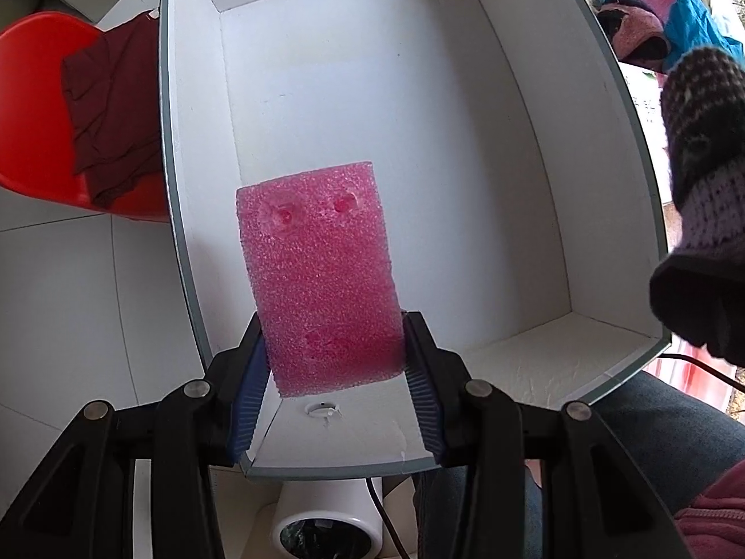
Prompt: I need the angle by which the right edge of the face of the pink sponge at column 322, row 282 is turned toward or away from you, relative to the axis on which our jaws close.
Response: 2° away

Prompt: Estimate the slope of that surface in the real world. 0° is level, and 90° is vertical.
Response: 7°

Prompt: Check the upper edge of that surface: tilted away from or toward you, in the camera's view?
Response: Toward

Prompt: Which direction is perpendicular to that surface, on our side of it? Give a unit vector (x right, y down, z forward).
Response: (0.15, 0.17, -0.97)

